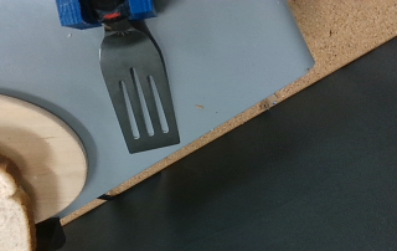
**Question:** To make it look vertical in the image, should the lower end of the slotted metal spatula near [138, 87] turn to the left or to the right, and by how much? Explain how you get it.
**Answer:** Ends: lower [154, 148]; upper [120, 20]
Result: Turn it 15° to the left

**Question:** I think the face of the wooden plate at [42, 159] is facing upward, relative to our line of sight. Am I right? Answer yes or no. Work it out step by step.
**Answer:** Normal (right, down, forward): (0.10, 0.48, -0.87)
Result: No

